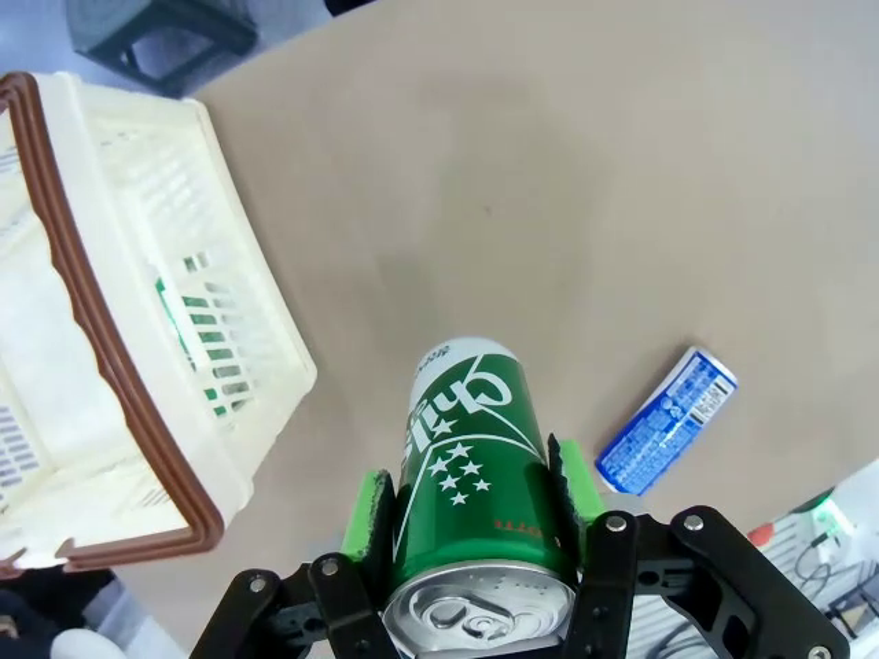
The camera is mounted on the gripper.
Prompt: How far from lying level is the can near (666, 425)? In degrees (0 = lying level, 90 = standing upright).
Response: 3°

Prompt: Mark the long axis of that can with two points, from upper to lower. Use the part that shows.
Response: (719, 360) and (611, 487)

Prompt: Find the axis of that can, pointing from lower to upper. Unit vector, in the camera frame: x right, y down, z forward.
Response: [0.59, -0.79, -0.20]

